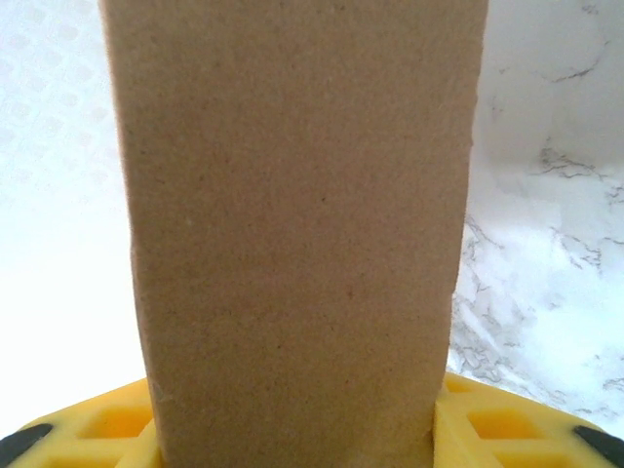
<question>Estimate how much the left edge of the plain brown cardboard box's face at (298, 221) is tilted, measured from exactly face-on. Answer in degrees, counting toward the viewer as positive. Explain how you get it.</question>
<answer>Normal (right, down, forward): [0.17, 0.23, -0.96]
Result: 8</answer>
